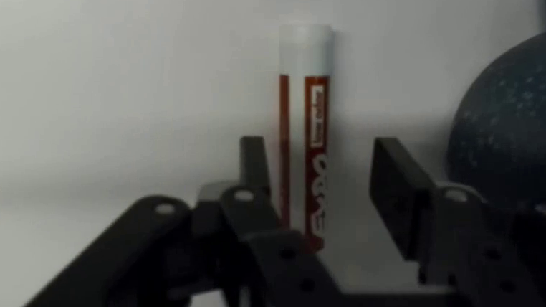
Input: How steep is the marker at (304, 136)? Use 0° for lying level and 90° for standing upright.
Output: 1°
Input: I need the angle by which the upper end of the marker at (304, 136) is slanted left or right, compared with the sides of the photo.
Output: Right by 1°
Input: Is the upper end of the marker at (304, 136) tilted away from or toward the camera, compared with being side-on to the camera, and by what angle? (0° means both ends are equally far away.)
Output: Toward the camera by 12°
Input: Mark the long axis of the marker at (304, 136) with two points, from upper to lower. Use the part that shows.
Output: (305, 24) and (303, 250)
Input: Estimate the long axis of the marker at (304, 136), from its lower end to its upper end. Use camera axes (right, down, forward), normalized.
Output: [0.00, -0.97, -0.23]
